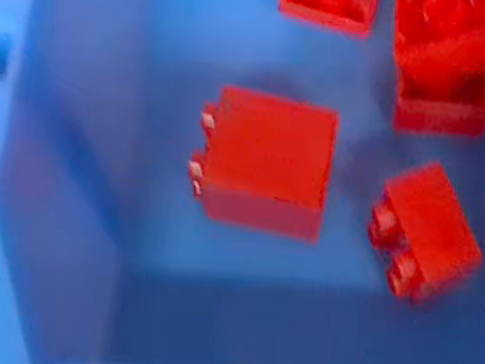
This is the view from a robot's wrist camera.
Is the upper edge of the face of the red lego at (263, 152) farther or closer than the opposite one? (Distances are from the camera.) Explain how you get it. Normal (right, down, forward): x=-0.05, y=-0.34, z=-0.94
Result: Farther.
